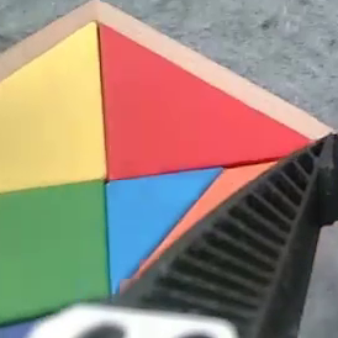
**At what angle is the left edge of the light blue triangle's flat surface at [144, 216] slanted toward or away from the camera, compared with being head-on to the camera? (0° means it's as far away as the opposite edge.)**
Toward by 3 degrees.

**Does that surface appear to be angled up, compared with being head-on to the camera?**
Yes.

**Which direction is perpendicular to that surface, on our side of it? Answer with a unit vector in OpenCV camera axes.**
(0.08, -0.45, -0.89)

